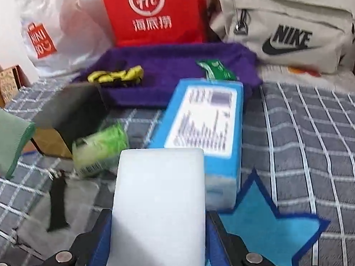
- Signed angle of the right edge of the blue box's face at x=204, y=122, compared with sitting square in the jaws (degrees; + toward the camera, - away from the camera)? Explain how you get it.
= Normal (right, down, forward): x=-0.12, y=-0.72, z=-0.68
Line between the fingertips: x=1.00, y=0.01, z=0.08
Result: 11
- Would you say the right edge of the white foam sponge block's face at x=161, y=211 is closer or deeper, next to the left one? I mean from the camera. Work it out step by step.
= Normal (right, down, forward): x=-0.09, y=-0.56, z=-0.83
Result: closer
